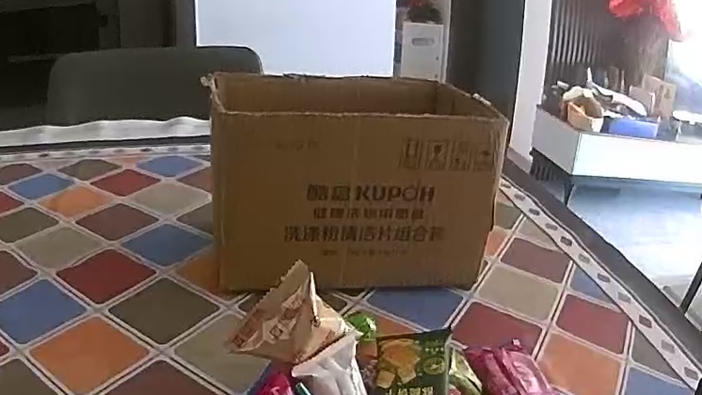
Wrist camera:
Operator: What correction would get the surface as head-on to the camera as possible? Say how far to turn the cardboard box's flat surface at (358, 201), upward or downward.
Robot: Turn it upward by 26°
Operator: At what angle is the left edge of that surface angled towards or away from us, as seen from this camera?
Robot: Towards us by 14°
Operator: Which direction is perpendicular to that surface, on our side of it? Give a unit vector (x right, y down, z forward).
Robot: (0.22, 0.42, -0.88)
